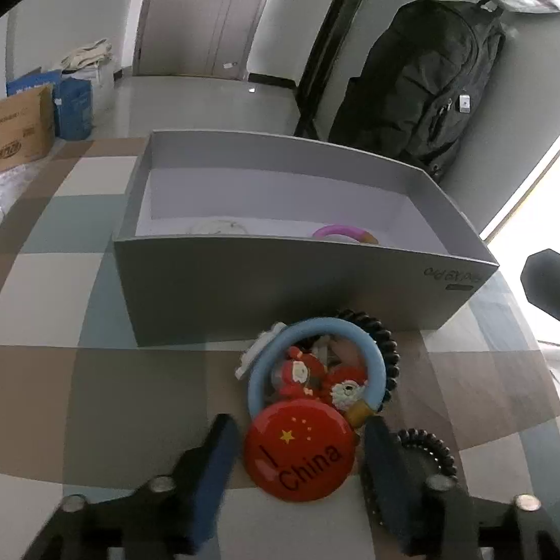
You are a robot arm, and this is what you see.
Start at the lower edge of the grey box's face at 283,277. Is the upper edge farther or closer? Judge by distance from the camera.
closer
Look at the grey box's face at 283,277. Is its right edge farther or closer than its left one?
farther
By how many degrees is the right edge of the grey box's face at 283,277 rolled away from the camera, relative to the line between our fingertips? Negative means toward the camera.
12
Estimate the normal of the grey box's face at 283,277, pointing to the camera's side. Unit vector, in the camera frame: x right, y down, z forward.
[0.18, 0.74, -0.64]
